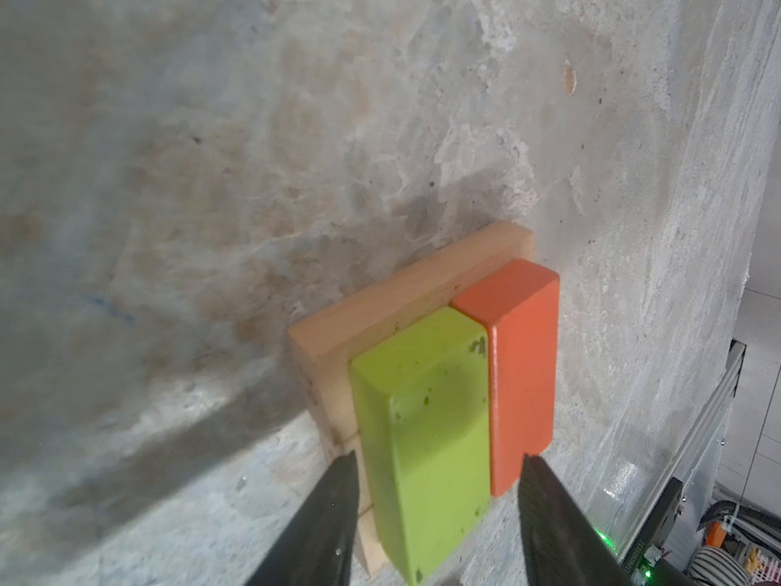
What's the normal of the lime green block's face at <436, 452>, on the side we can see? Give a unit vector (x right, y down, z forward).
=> (0.58, 0.35, -0.74)
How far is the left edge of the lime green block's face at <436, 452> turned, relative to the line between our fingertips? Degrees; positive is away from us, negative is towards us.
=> -41
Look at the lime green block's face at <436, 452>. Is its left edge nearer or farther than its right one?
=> Nearer
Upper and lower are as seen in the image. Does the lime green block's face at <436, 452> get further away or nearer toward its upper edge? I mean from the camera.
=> Nearer
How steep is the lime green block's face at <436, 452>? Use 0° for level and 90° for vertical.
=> 0 deg
